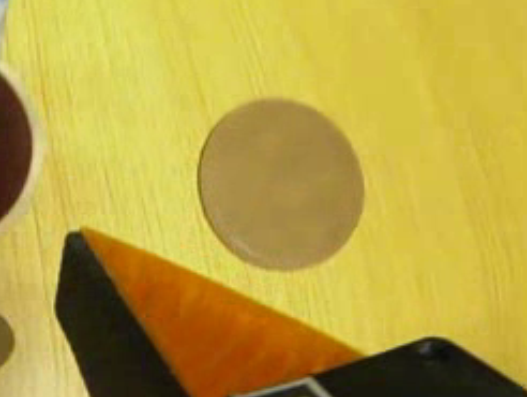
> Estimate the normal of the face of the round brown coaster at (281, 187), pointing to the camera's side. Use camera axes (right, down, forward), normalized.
(0.50, -0.26, -0.83)
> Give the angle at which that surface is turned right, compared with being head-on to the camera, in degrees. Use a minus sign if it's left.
33
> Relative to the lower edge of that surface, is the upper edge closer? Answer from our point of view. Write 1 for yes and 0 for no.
0
